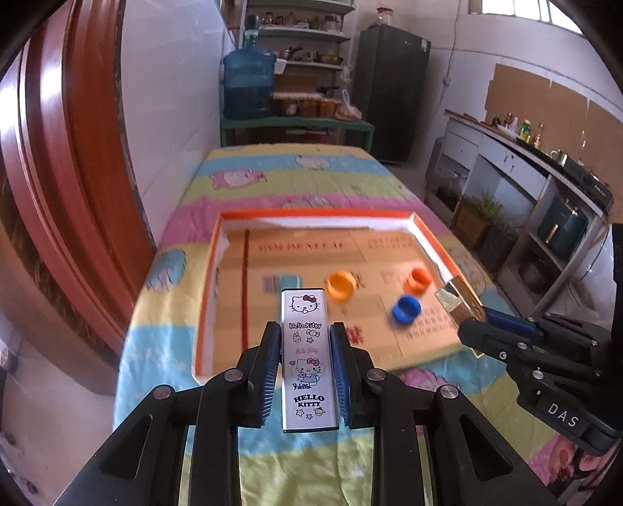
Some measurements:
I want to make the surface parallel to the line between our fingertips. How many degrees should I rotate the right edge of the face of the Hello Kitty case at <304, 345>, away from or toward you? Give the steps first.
Normal (right, down, forward): (0.08, -0.66, -0.75)
Line between the fingertips: (1.00, 0.01, 0.03)
Result: Turn it 3 degrees toward me.
